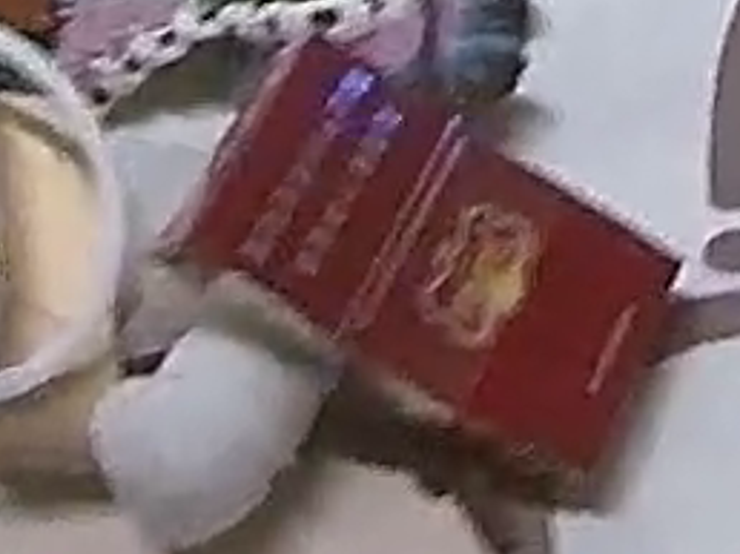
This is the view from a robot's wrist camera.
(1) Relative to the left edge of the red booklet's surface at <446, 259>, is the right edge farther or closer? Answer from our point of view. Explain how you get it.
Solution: Normal (right, down, forward): (0.39, -0.17, -0.90)
Result: farther
